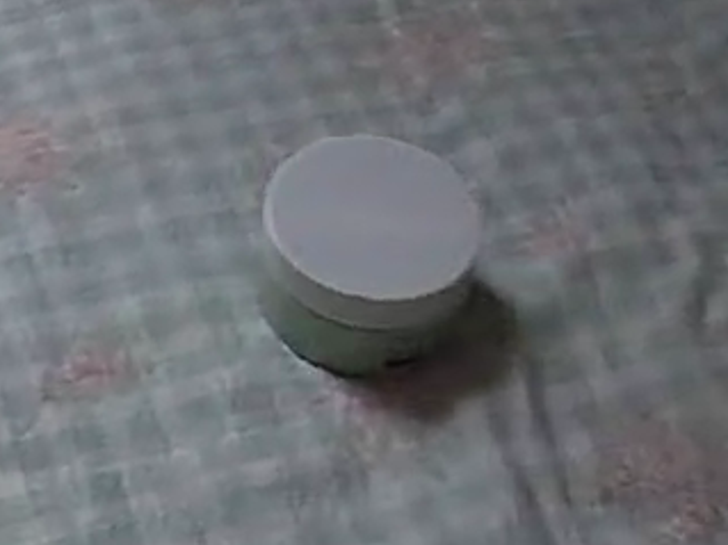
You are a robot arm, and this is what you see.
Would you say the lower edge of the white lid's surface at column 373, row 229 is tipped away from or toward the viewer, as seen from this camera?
toward

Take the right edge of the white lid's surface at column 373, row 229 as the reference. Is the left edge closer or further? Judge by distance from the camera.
closer

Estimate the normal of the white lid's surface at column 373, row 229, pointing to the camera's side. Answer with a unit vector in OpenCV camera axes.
x=0.11, y=-0.60, z=-0.80

